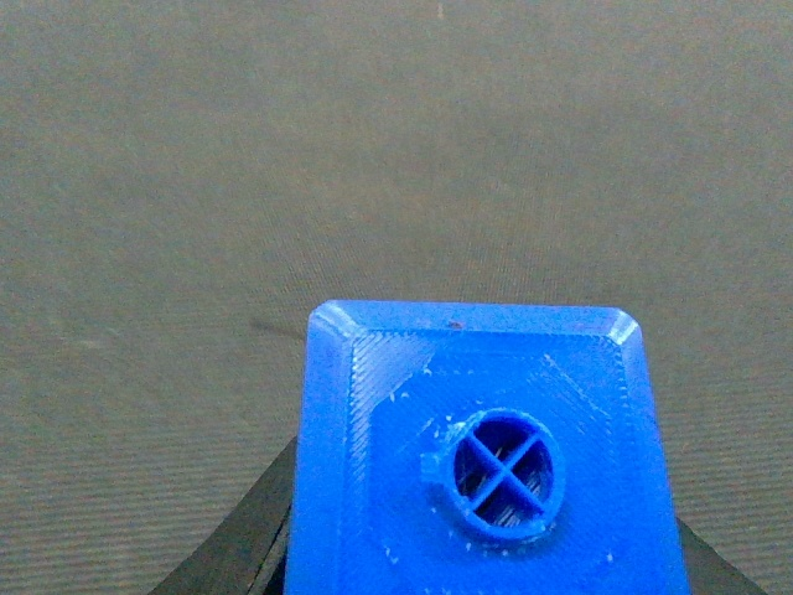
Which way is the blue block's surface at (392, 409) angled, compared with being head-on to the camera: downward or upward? upward
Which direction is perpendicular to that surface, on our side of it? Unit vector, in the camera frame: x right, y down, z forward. [0.07, -0.36, -0.93]
